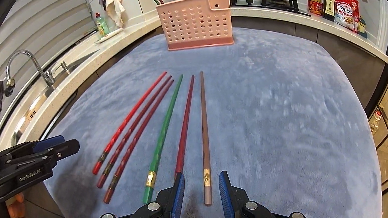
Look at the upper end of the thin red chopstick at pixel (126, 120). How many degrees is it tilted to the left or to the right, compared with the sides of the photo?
to the right by 35°

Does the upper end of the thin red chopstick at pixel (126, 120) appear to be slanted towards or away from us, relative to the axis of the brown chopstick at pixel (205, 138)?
towards us

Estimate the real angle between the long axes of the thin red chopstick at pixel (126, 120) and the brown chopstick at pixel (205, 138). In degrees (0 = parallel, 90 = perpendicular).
22°

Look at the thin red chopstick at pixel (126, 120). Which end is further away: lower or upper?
the upper end

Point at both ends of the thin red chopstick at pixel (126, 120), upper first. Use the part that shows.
(166, 71) and (93, 173)

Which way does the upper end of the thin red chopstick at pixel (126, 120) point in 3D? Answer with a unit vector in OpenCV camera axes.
(0.36, -0.69, 0.62)

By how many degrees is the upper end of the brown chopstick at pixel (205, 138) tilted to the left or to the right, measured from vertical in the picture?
to the left by 3°

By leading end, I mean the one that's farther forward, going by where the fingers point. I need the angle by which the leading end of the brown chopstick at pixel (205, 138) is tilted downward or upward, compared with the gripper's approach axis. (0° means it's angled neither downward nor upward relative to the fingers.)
upward by 39°

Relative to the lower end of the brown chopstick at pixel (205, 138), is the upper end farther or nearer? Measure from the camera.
farther

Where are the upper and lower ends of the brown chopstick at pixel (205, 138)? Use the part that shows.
(201, 71) and (208, 205)

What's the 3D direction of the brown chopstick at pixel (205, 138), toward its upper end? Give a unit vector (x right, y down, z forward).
(0.00, -0.68, 0.73)

